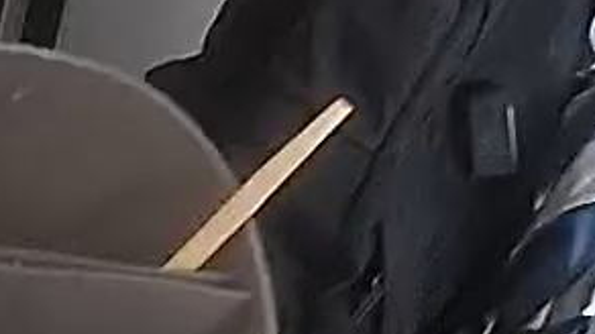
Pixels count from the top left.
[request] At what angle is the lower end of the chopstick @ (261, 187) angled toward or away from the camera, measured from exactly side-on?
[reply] 4° away
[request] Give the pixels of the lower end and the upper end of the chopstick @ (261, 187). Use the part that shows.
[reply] (173, 276) and (349, 98)
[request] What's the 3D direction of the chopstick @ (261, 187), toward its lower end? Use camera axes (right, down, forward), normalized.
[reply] (-0.70, 0.71, 0.04)
